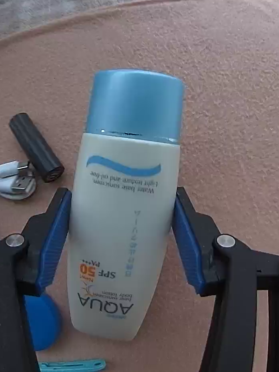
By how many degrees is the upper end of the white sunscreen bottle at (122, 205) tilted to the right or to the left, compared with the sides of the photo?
right by 9°

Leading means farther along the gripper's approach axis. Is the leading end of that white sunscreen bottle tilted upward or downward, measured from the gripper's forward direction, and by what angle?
up by 70°

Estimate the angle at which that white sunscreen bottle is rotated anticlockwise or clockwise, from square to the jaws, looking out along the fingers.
clockwise by 9°

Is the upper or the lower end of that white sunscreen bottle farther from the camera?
lower

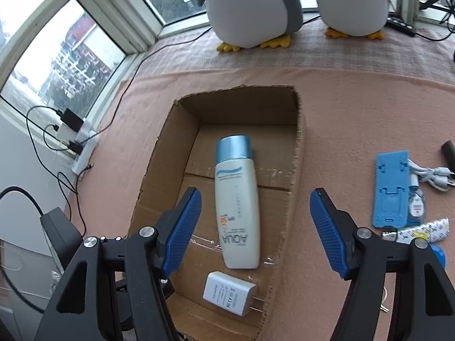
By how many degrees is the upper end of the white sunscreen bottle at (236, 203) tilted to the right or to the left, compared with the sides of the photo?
left by 4°

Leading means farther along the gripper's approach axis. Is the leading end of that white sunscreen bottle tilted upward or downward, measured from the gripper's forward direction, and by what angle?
up by 51°

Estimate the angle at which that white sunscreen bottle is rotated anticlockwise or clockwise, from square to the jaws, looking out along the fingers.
anticlockwise by 6°

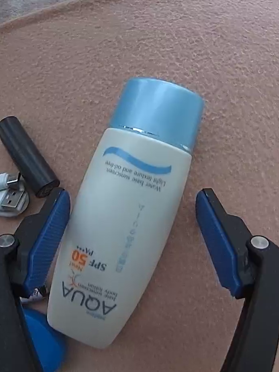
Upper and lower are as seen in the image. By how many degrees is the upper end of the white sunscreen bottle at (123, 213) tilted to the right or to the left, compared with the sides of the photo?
right by 20°

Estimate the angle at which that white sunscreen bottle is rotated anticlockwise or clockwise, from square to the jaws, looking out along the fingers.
clockwise by 21°

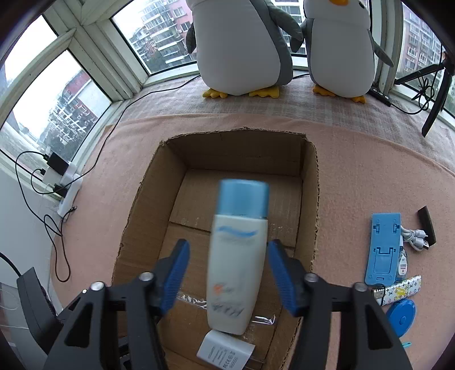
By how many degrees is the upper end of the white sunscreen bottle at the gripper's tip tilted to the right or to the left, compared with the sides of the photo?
right by 4°

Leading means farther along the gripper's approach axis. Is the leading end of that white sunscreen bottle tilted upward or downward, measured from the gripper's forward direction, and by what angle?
up by 59°

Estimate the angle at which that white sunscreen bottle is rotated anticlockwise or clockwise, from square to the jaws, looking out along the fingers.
clockwise by 4°

